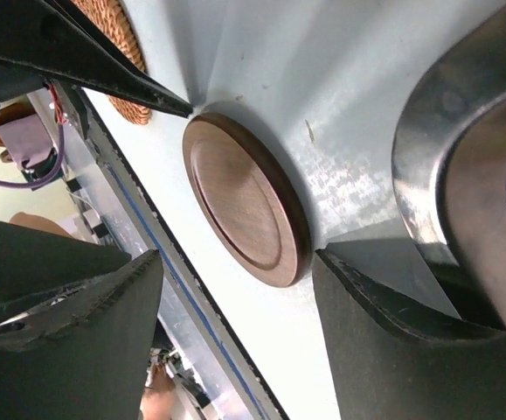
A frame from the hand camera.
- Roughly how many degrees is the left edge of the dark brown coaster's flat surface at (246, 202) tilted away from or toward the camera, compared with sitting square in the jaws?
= Away by 51 deg
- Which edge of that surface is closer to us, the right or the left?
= Right
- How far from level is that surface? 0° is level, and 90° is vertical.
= 3 deg
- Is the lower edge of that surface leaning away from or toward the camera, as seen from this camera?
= Away
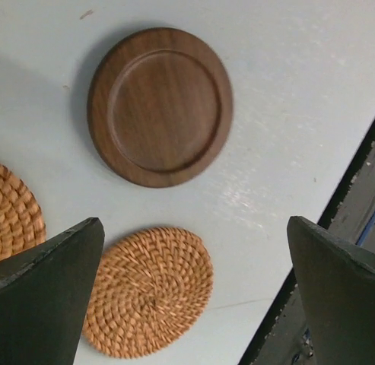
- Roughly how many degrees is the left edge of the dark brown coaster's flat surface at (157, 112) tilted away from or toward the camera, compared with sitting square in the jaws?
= Toward by 28 deg
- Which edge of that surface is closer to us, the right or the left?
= Left
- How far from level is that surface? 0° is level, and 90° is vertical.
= 1 deg
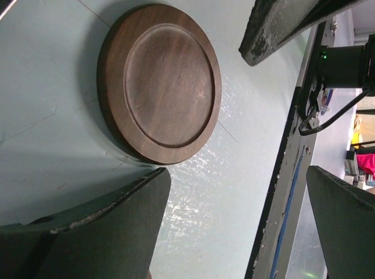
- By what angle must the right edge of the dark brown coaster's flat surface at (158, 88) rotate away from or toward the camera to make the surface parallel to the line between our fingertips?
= Turn it toward the camera by 59 deg
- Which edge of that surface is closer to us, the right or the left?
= Left
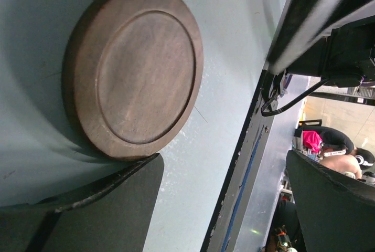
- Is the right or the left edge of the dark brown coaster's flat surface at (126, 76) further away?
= Right
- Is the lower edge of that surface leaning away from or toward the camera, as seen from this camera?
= Away
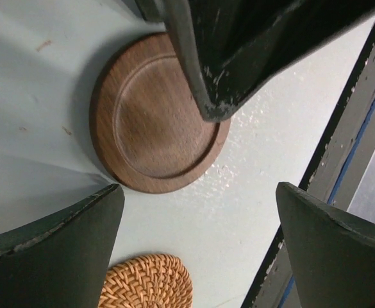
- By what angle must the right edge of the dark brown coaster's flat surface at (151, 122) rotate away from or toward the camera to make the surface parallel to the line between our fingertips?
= Turn it toward the camera by 37 deg
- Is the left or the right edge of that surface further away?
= Right
